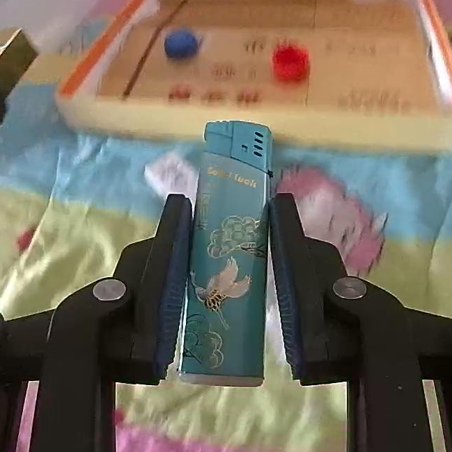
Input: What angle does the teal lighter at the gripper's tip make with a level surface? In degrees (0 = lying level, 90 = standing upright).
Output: 13 degrees
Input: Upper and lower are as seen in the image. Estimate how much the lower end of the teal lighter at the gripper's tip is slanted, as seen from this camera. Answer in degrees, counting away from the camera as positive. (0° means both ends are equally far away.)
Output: -18
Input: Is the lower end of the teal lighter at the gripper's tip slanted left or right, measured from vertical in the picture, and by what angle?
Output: 3 degrees left
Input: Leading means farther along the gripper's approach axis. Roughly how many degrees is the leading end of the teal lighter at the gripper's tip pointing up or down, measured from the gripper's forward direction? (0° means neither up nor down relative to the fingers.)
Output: 37 degrees up
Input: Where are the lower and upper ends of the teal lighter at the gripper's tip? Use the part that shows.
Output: 221,385 and 235,121
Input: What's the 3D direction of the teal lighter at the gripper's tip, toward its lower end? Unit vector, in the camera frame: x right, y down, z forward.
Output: x=-0.05, y=0.94, z=-0.35
